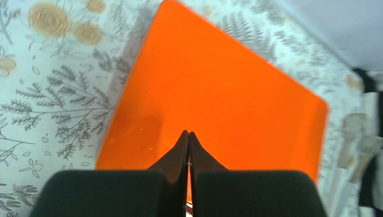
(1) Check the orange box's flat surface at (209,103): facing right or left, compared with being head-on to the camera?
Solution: right
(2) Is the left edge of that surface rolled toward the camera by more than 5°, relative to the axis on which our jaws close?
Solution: yes
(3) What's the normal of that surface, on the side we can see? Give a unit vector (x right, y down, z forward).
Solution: x=0.42, y=0.01, z=-0.91
